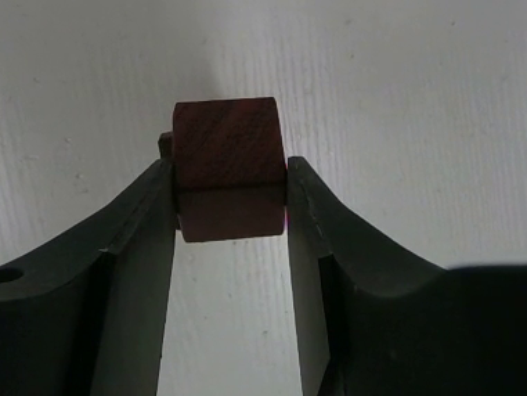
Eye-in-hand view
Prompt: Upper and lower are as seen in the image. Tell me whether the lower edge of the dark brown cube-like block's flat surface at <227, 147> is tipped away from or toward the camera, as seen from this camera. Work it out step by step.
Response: Normal (right, down, forward): [0.08, -0.30, -0.95]
Result: Toward

